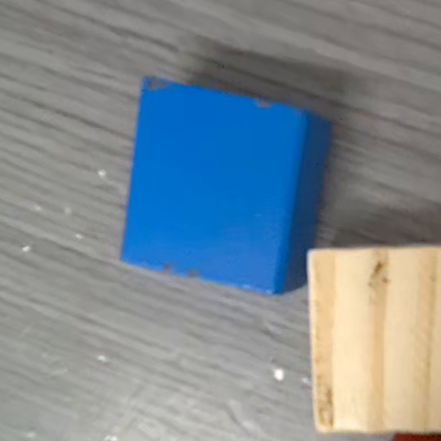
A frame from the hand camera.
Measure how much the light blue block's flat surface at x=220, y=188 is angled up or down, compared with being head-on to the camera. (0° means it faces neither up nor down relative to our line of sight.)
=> Down by 1 degree.
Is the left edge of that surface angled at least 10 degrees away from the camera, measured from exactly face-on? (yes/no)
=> Yes.
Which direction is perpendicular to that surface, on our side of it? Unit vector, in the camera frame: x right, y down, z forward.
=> x=-0.42, y=0.05, z=-0.91
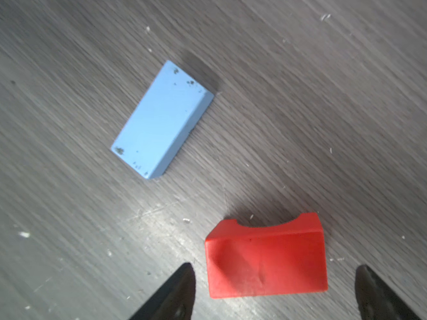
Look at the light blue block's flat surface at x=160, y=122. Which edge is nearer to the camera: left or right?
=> Right.
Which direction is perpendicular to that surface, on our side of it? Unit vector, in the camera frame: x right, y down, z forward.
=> x=-0.35, y=0.06, z=-0.94
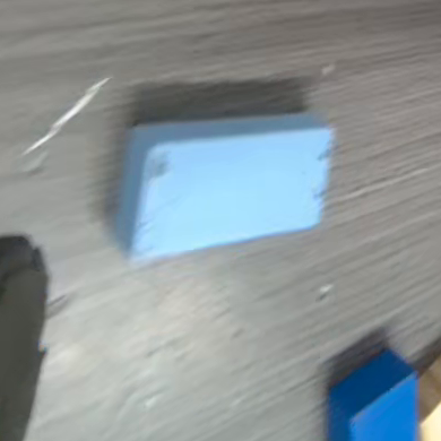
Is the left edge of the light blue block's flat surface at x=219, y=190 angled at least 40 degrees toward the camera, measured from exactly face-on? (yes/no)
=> No.
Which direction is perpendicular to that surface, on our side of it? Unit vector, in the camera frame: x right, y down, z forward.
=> x=0.49, y=0.39, z=-0.78
